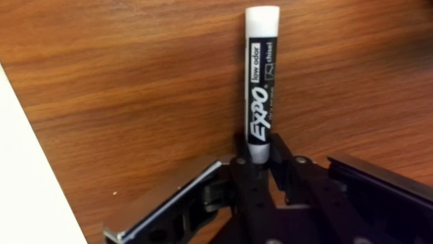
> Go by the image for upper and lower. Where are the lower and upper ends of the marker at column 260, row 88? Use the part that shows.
column 257, row 163 and column 262, row 6
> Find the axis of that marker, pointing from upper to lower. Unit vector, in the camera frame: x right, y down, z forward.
[0.04, 0.92, 0.39]
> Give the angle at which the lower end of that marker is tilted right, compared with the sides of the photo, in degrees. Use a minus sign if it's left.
-2
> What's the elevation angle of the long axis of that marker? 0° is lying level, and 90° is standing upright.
3°
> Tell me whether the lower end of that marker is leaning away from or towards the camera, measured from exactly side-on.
away
